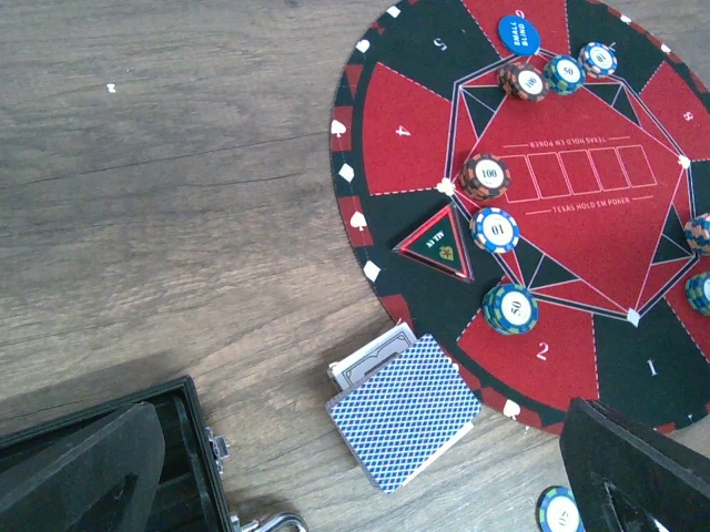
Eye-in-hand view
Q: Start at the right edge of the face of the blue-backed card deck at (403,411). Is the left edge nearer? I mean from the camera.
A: yes
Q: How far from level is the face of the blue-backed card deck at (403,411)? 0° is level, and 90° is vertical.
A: 1 deg
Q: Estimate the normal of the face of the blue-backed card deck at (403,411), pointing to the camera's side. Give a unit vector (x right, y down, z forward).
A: [0.22, -0.26, -0.94]
